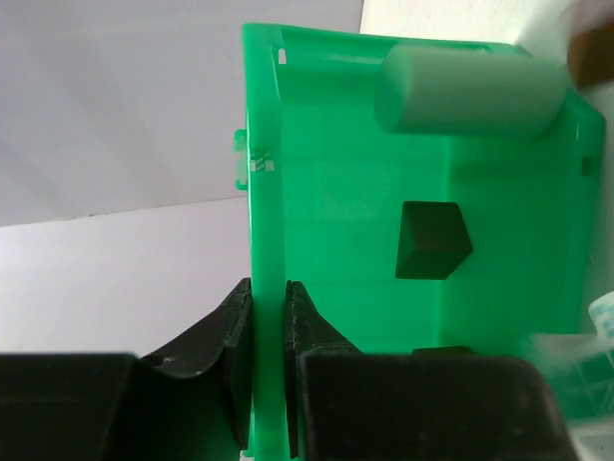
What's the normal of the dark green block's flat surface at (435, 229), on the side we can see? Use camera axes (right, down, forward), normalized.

[0.02, -0.54, -0.84]

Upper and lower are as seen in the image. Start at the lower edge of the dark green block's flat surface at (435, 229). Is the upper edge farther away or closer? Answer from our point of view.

Farther away.

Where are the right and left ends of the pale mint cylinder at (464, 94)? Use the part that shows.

(565, 96) and (377, 93)

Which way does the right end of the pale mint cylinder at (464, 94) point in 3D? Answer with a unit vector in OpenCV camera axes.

[1.00, 0.00, 0.08]

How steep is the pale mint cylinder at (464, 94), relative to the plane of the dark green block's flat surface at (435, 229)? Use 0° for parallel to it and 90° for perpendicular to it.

3°.

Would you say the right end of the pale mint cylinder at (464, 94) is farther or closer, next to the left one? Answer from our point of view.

Farther.

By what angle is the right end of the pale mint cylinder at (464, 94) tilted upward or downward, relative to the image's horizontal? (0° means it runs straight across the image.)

Down by 1°.

